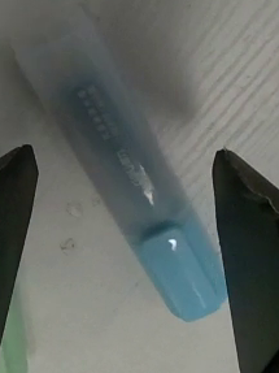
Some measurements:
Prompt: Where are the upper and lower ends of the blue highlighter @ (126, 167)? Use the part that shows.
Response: (47, 29) and (210, 313)

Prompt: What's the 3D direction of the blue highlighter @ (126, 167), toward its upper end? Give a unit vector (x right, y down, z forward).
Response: x=-0.45, y=-0.77, z=-0.46

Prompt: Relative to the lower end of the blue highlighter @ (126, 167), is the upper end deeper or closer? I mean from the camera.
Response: closer

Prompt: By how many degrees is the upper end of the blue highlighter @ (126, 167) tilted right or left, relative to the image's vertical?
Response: left by 30°

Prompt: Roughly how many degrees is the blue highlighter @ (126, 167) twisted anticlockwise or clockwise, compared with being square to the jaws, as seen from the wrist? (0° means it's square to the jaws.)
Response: anticlockwise by 30°

